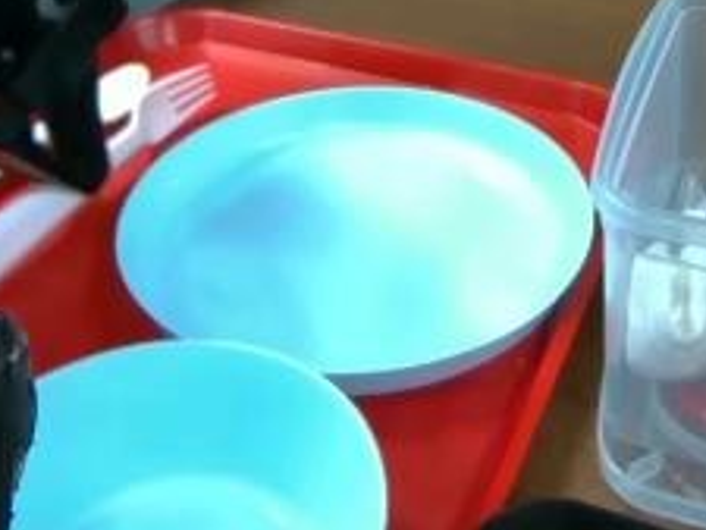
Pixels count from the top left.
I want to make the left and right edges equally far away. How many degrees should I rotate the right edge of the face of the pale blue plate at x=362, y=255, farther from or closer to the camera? turn it farther from the camera by 4 degrees
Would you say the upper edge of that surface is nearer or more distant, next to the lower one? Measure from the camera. more distant
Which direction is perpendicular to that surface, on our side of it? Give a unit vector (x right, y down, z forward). (-0.05, -0.76, -0.65)
